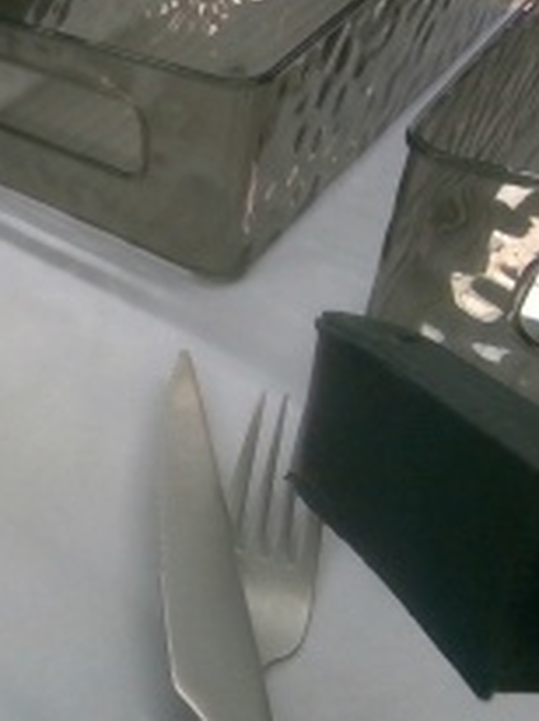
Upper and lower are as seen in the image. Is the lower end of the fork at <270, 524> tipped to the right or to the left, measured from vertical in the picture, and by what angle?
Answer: 8 deg right.
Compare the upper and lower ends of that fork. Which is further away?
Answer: Upper.
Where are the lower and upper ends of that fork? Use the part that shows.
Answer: <289, 664> and <252, 397>
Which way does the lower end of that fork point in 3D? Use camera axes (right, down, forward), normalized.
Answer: x=0.11, y=0.75, z=-0.66
